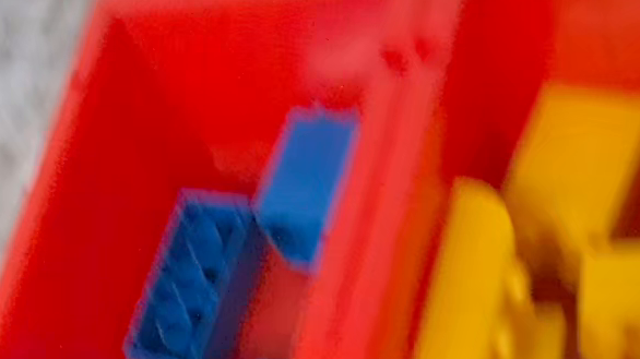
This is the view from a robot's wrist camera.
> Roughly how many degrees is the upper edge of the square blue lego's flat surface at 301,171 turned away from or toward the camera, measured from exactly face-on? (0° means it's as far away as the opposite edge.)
37° away
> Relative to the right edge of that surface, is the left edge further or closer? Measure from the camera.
further
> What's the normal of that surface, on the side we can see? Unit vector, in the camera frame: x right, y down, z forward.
(-0.35, -0.56, -0.75)
